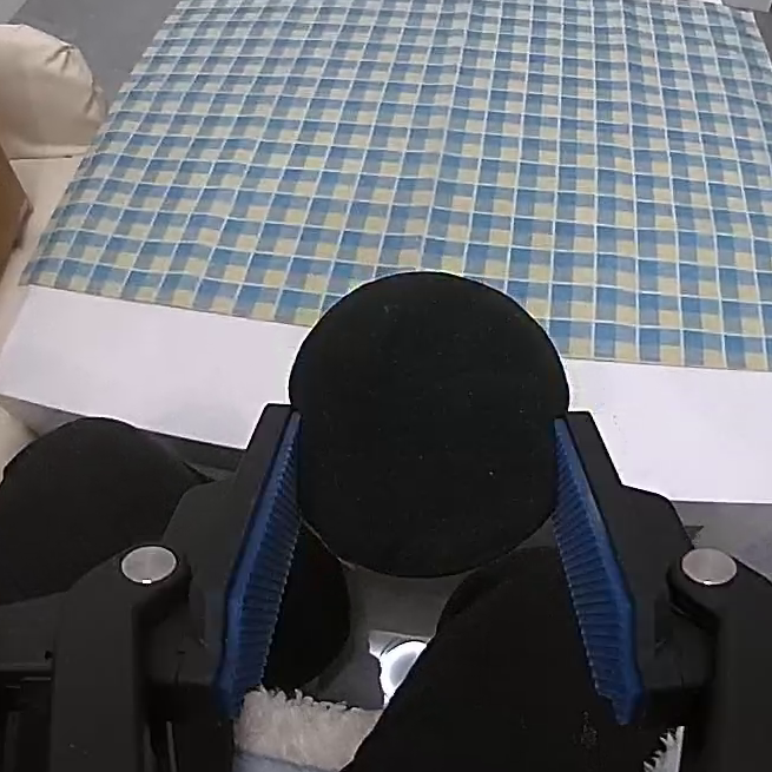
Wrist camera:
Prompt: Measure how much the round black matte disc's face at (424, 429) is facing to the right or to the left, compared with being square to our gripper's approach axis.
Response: left by 2°

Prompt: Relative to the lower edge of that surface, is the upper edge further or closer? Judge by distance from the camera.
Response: further

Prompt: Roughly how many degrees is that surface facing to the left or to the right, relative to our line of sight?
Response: left by 1°

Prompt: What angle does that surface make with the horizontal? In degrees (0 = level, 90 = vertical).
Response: 14°

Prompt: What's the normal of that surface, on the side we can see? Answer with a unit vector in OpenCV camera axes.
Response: x=-0.07, y=-0.22, z=-0.97

